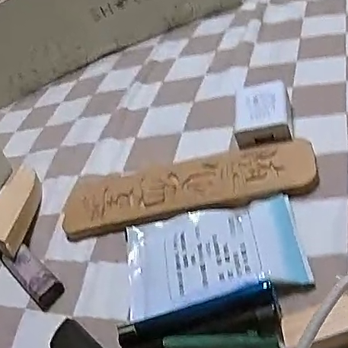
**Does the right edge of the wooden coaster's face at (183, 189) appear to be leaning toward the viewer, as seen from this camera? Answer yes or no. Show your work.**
Normal (right, down, forward): [-0.36, -0.68, -0.64]
Result: Yes.

